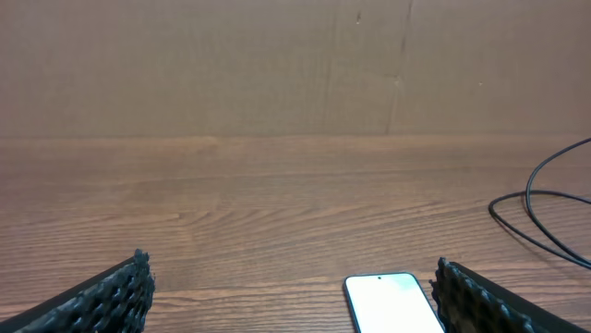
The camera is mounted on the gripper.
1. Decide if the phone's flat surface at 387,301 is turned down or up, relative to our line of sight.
Up.
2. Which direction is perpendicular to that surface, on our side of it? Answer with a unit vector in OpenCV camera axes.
[0.03, -0.86, -0.51]
